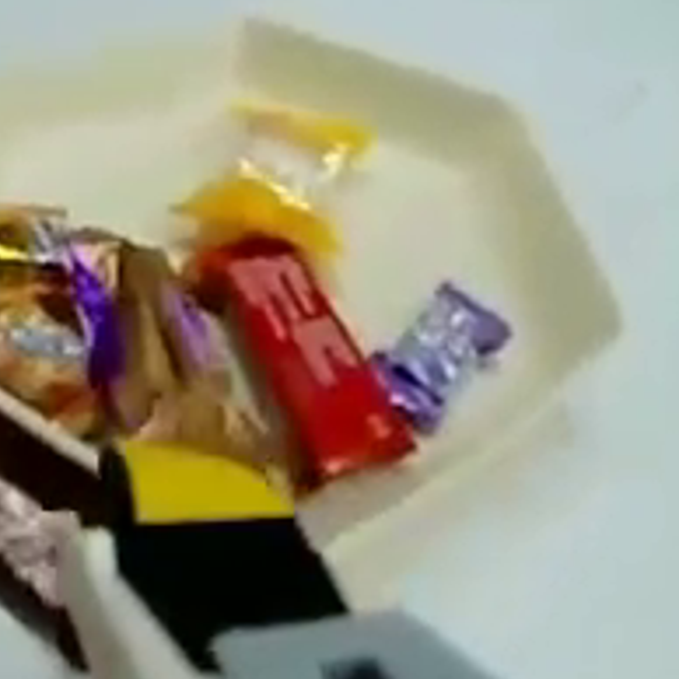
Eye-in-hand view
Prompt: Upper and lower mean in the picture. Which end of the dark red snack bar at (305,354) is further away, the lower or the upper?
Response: Upper

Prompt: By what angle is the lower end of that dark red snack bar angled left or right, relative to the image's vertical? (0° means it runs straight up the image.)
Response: Right by 31 deg

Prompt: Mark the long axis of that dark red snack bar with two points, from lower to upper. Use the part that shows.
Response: (375,475) and (231,234)

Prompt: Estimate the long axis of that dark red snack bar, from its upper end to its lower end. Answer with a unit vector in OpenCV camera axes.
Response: [0.49, 0.72, -0.49]

